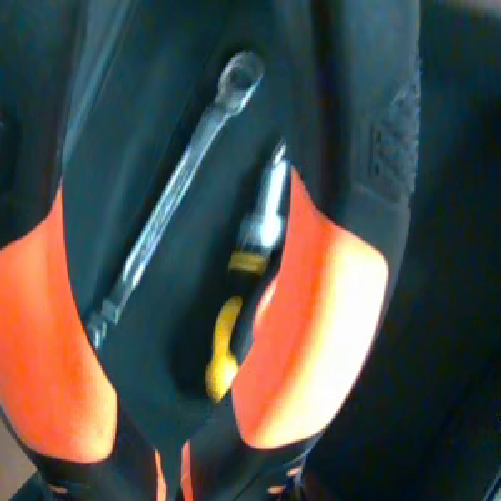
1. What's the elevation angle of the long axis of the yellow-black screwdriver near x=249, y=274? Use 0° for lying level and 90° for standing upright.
9°
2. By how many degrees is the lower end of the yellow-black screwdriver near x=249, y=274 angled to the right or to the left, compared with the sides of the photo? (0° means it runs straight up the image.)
left by 16°
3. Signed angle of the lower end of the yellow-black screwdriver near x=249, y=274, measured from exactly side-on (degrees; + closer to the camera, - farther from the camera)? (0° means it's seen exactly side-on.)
4
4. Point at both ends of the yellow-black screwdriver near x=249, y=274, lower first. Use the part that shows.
x=212, y=400 and x=286, y=143
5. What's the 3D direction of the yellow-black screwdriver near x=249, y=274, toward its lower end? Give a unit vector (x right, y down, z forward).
x=-0.27, y=0.96, z=-0.10
